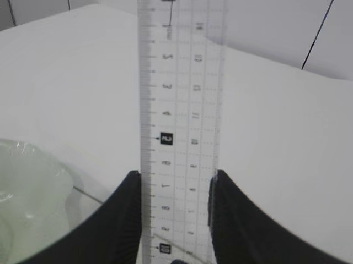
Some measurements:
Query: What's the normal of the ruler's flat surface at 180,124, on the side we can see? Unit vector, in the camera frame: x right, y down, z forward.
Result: [-0.08, 0.28, -0.96]
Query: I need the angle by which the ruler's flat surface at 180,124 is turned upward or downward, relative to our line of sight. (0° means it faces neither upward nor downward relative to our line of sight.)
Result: down by 15°
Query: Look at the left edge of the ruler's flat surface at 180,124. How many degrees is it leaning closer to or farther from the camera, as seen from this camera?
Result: farther by 4°
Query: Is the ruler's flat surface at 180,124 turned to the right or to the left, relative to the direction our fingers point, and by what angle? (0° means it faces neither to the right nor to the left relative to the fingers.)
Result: left by 6°
